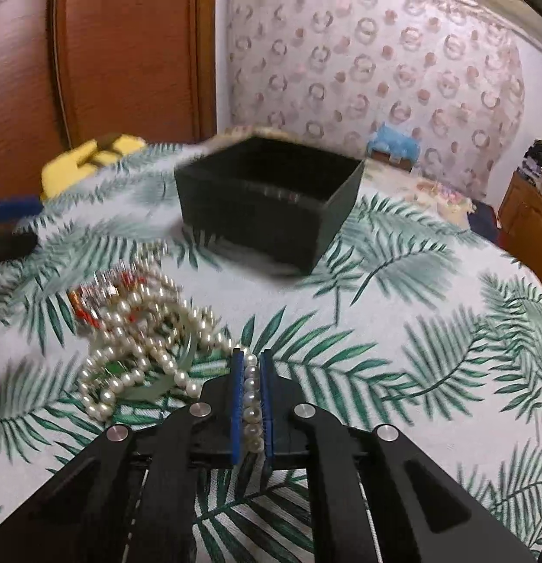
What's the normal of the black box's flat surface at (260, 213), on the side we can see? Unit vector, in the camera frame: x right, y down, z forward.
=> [-0.50, 0.62, -0.60]
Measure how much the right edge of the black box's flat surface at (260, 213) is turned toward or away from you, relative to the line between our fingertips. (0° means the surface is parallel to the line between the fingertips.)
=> 32 degrees toward me
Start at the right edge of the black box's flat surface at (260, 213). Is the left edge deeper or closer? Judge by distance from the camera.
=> deeper
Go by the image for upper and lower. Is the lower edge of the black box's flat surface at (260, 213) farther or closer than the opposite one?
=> farther
